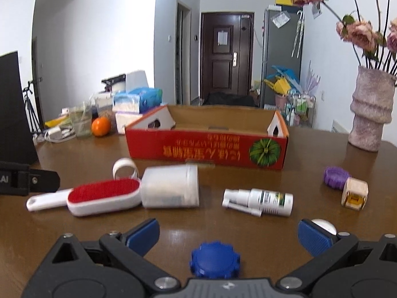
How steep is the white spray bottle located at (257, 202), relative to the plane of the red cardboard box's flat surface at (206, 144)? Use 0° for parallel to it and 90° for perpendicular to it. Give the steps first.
Ends: right (292, 205); left (222, 198)
Axis, left to right (right, down, forward): [0.91, 0.04, -0.42]
Other normal: [-0.24, 0.44, -0.87]
Result: 9 degrees
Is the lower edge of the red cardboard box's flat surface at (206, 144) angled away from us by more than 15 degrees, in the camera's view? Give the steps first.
Normal (right, down, forward): [-0.24, 0.44, -0.87]
Result: yes
